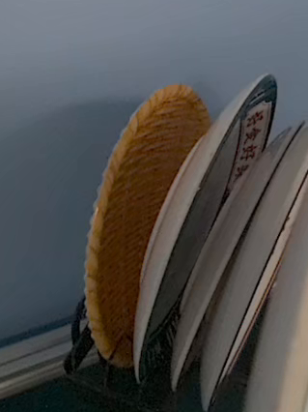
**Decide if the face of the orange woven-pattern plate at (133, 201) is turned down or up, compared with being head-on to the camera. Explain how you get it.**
Normal (right, down, forward): [0.85, 0.21, -0.49]
Result: Down.

